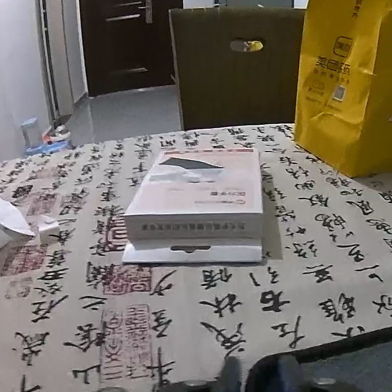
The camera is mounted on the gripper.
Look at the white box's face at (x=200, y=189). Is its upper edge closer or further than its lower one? Further.
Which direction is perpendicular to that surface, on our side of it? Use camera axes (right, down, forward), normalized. (-0.07, -0.89, -0.46)
